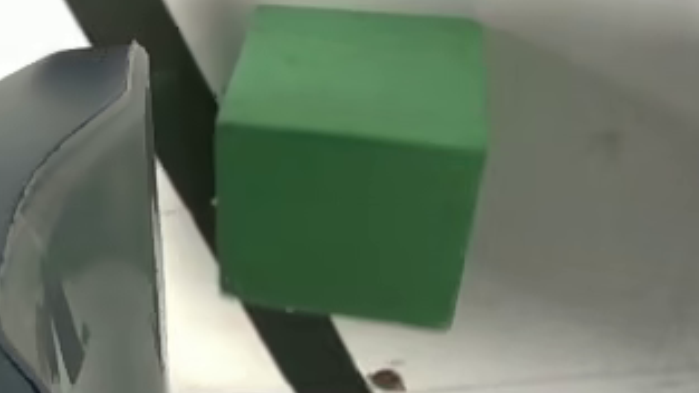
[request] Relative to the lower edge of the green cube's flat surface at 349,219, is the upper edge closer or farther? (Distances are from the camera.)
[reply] Closer
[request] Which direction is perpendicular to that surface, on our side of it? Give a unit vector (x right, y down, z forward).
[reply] (-0.09, 0.60, -0.80)
